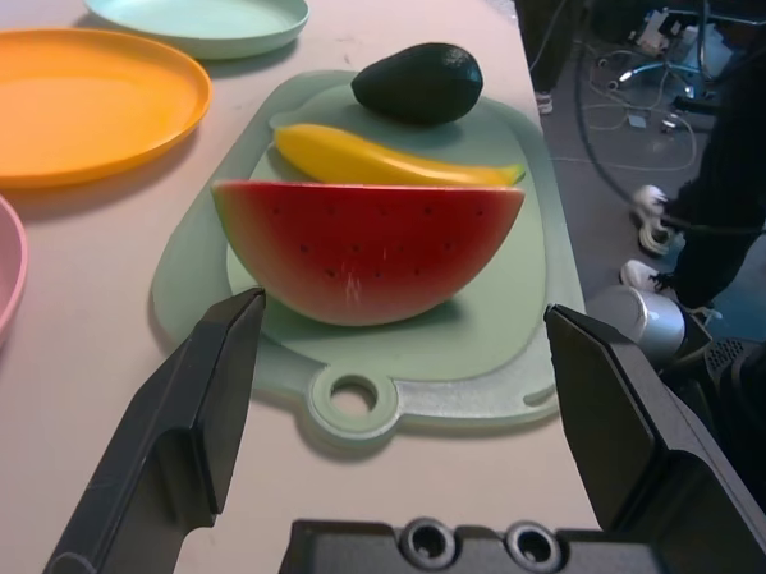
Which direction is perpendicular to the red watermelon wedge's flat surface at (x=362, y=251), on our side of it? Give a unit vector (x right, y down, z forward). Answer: [0.27, 0.39, -0.88]
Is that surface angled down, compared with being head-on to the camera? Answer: yes
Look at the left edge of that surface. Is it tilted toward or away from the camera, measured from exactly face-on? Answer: toward
